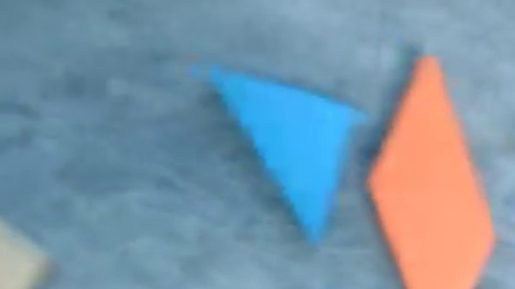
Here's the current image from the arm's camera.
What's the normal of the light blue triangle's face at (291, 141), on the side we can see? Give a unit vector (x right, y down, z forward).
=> [-0.16, 0.02, -0.99]
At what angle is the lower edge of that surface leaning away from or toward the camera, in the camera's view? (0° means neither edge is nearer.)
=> 1 deg away
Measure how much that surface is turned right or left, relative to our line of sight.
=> 7 deg left
